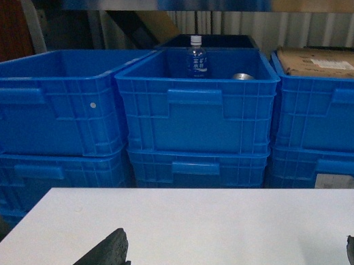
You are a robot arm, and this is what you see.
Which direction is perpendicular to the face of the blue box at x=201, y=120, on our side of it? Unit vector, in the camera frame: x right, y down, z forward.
[-0.17, 0.43, -0.88]
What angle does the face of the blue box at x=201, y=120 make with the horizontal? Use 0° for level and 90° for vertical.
87 degrees
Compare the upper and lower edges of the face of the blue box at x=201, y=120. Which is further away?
the lower edge
